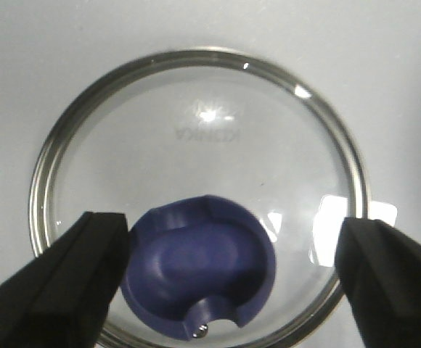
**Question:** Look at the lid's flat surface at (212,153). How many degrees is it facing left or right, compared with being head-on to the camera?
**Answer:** 2 deg left.

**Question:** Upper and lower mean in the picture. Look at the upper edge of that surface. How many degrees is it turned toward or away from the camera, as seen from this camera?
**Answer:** 10 deg toward the camera.

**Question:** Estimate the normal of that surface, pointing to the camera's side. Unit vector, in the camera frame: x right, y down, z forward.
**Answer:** x=-0.03, y=0.22, z=-0.97

